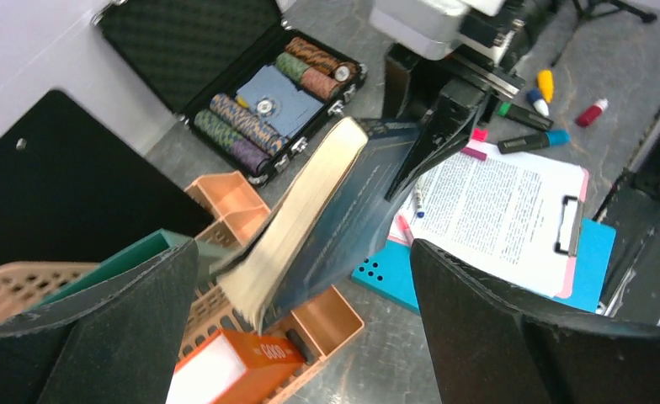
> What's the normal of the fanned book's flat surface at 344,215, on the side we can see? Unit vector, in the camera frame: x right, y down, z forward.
[0.74, 0.58, -0.33]
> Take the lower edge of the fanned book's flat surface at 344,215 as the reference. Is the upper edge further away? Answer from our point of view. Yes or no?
No
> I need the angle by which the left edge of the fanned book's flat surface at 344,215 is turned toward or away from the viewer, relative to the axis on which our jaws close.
Toward the viewer by 46°
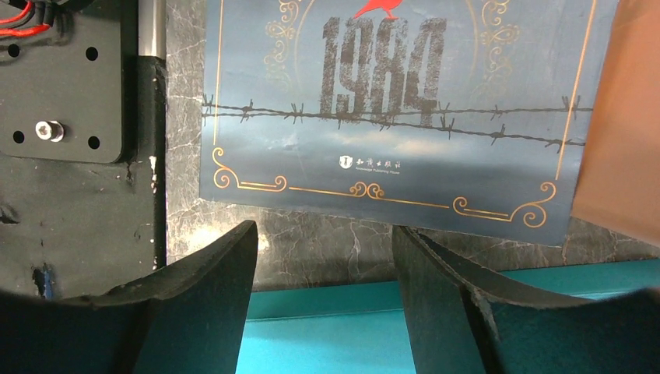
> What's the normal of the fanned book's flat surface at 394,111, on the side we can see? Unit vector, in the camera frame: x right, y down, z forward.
[-0.22, 0.10, -0.97]
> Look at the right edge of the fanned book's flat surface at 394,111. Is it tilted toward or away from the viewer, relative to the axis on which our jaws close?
Toward the viewer
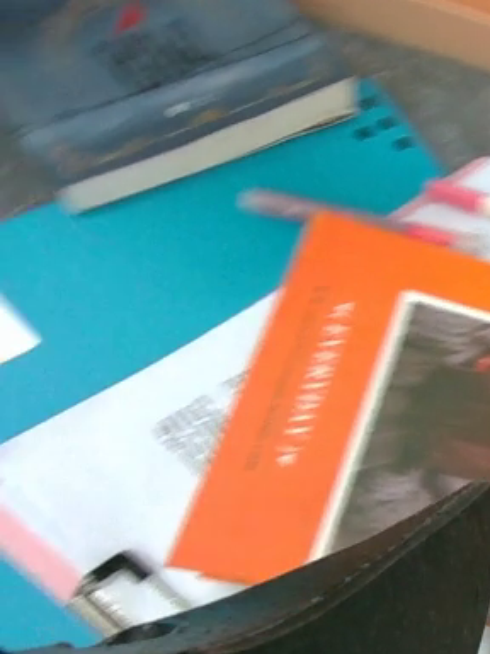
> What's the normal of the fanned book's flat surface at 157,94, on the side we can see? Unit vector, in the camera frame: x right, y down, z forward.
[-0.26, -0.48, -0.84]
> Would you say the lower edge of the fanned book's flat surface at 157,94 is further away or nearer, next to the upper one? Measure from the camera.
Nearer
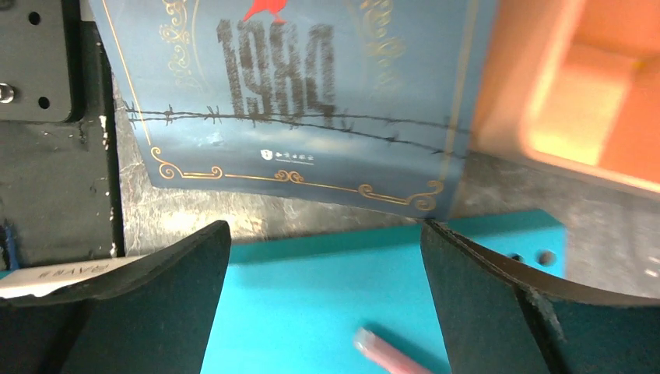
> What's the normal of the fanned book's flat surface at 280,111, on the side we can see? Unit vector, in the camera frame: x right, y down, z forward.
[-0.18, 0.58, -0.79]
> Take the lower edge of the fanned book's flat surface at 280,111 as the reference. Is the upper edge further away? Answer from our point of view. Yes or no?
No
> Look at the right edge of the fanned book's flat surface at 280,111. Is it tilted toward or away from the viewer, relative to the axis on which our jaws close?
Toward the viewer
